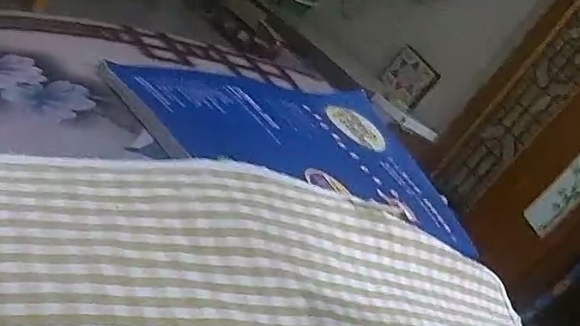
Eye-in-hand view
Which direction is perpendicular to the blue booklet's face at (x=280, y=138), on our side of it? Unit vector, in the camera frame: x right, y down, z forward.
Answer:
(0.50, -0.77, -0.40)
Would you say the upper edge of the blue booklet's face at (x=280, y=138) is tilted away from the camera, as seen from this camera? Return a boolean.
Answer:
True
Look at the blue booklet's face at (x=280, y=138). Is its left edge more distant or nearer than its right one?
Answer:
Nearer
